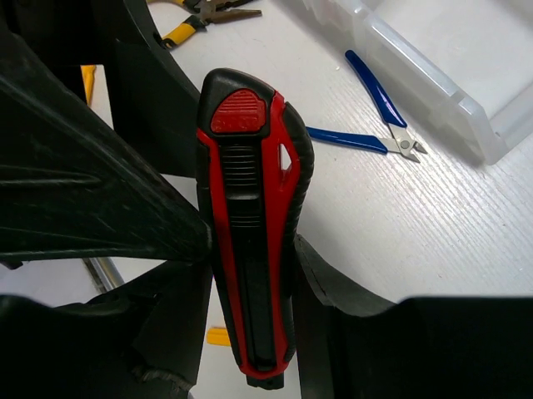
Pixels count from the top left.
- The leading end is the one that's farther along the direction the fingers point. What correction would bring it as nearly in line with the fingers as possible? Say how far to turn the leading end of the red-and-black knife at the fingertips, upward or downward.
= Turn it downward by 64 degrees.
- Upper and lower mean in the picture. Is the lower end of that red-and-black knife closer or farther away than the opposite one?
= Farther away.
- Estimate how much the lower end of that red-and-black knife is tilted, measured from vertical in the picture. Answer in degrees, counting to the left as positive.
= -3
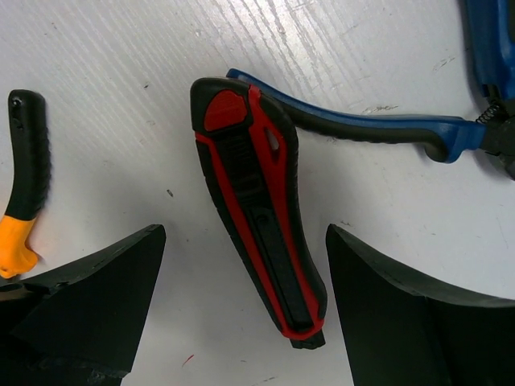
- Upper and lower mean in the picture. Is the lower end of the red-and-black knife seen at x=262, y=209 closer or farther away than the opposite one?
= Farther away.
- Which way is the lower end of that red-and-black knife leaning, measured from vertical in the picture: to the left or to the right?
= To the right.
